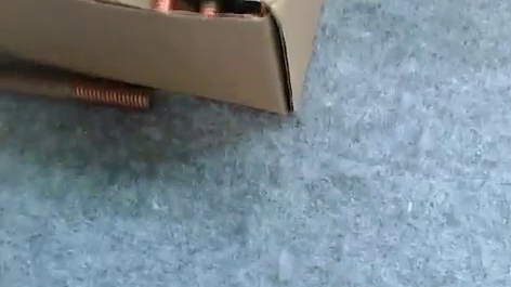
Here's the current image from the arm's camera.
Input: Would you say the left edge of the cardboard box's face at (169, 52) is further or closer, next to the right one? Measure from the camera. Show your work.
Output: Normal (right, down, forward): (-0.13, 0.95, -0.27)
Result: further
